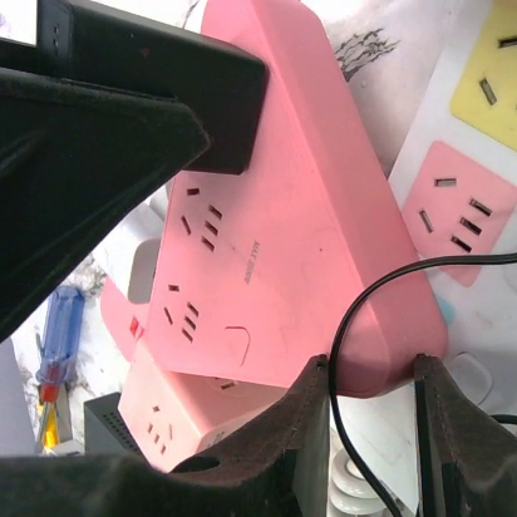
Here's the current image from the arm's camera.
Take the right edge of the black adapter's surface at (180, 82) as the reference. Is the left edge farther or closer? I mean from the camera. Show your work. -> Normal (right, down, forward): [0.55, 0.39, -0.74]
Result: closer
